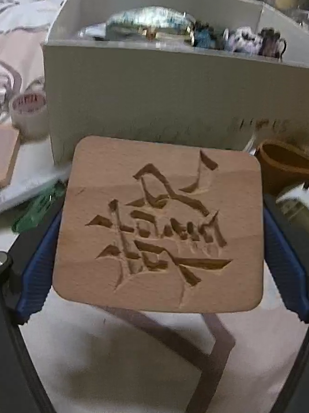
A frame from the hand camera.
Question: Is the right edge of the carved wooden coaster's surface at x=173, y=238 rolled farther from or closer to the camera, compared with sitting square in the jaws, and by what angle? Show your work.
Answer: Normal (right, down, forward): (0.05, -0.27, -0.96)
Line between the fingertips: (1.00, 0.01, -0.01)
Result: Farther by 3 degrees

